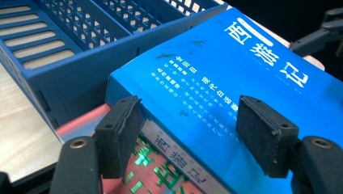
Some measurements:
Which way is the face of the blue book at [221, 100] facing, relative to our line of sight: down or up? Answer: up
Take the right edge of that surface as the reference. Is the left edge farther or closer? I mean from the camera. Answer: closer
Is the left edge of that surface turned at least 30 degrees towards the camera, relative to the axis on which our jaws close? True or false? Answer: false
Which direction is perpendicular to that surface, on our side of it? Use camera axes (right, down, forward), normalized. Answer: x=0.27, y=-0.53, z=-0.80
